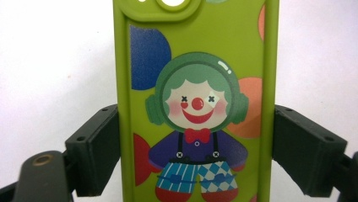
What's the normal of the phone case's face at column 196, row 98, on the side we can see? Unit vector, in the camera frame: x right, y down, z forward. (0.01, 0.14, -0.99)
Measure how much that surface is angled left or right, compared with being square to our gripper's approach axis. 0 degrees
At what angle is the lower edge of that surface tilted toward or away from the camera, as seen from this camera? 7 degrees away
